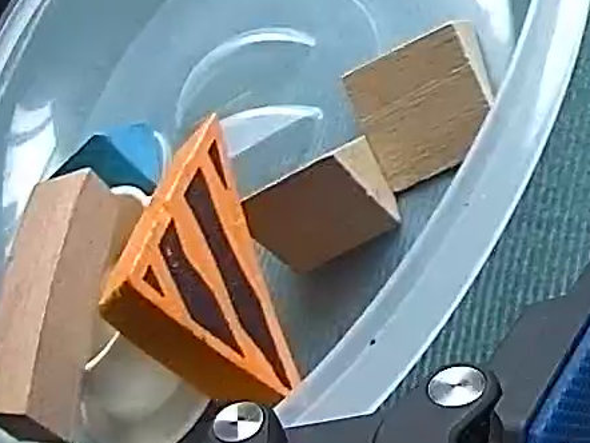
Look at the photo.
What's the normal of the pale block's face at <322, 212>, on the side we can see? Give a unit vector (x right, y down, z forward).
x=0.06, y=0.76, z=-0.65
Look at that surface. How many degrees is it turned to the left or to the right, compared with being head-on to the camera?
7° right
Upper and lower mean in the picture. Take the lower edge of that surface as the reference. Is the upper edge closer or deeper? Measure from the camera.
closer
